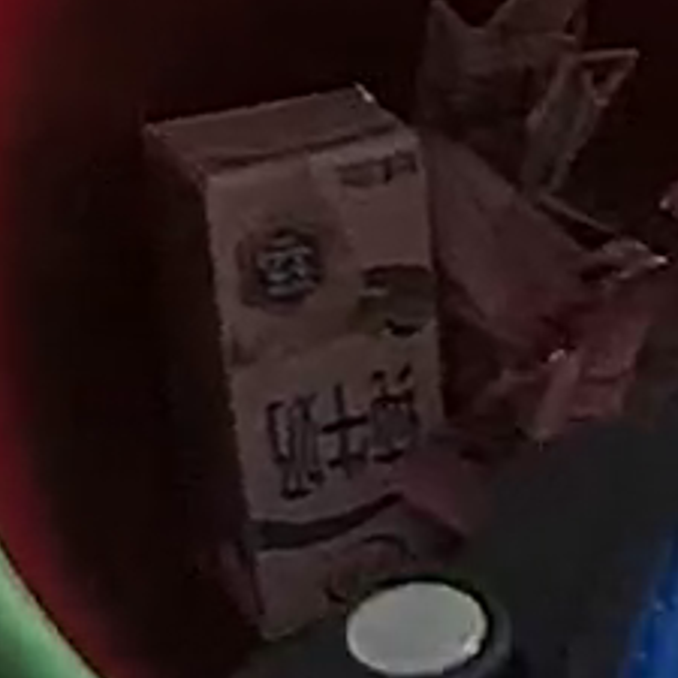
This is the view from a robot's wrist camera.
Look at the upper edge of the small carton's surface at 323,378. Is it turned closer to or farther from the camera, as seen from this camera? closer to the camera
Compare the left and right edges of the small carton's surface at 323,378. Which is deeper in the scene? the right edge
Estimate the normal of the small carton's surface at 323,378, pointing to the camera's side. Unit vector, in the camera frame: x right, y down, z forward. (0.39, 0.36, -0.85)
